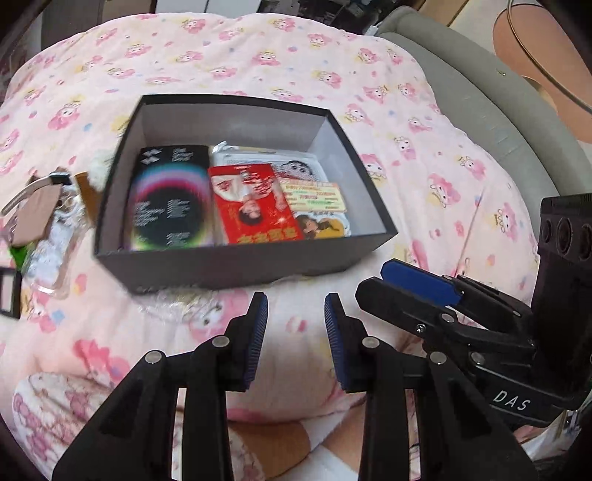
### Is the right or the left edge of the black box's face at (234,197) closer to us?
Left.

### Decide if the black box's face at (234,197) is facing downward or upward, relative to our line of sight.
Up.

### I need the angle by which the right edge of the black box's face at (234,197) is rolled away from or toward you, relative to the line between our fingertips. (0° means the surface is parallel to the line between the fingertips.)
20° away.

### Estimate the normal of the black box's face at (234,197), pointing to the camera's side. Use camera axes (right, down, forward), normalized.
(0.36, -0.45, -0.81)

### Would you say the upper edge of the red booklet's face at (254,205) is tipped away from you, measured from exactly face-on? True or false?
True.

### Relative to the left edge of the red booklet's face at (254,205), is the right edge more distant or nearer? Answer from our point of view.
More distant.

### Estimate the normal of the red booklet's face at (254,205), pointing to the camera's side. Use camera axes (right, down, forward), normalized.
(0.36, -0.44, -0.82)

